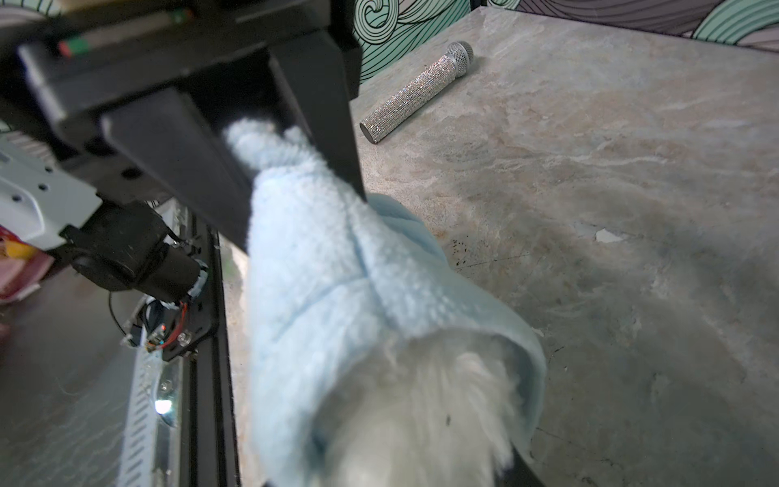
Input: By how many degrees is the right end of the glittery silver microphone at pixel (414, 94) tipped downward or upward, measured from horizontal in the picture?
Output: Up by 39 degrees
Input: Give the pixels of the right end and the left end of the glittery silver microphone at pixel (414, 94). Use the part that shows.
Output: (472, 49) and (364, 135)
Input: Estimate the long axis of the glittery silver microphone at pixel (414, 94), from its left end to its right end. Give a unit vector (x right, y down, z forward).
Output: (0.78, -0.63, 0.06)
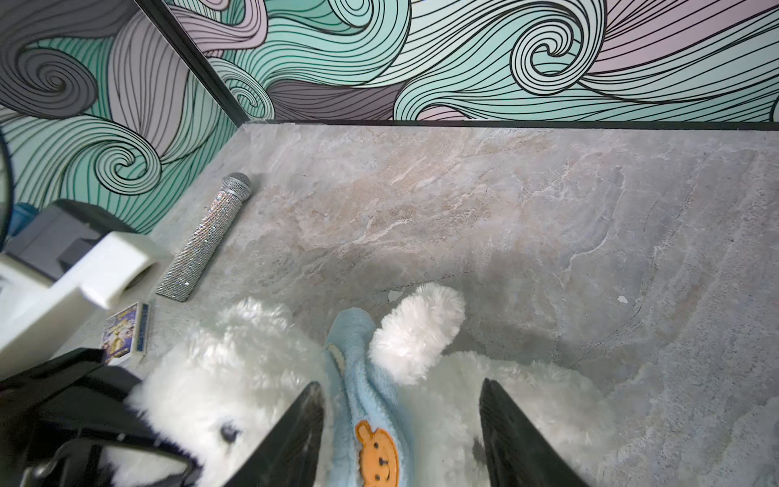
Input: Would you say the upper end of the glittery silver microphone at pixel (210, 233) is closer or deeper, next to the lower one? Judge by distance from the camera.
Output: Deeper
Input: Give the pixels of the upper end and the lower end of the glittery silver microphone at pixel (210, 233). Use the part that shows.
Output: (245, 174) and (170, 298)
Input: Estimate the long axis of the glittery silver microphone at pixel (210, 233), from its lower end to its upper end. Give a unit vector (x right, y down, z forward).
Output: (0.26, -0.87, 0.42)
